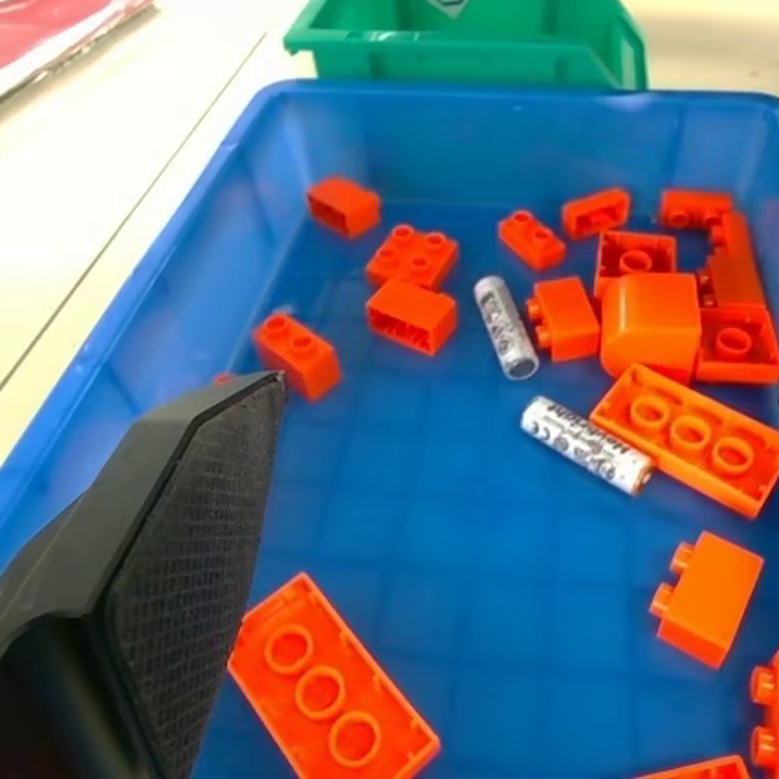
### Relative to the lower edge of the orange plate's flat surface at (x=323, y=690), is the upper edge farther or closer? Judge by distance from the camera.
Farther.

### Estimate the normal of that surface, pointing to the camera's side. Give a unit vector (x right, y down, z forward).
(-0.02, -0.66, -0.75)

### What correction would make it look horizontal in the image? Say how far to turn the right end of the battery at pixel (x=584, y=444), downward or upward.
Turn it 32 deg up.

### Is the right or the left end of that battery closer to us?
Right.

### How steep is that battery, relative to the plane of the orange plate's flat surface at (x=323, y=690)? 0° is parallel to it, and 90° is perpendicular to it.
4 deg.

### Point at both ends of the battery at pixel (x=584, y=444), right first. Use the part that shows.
(x=645, y=482) and (x=526, y=407)

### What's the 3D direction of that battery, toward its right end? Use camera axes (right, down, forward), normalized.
(0.69, 0.49, -0.53)

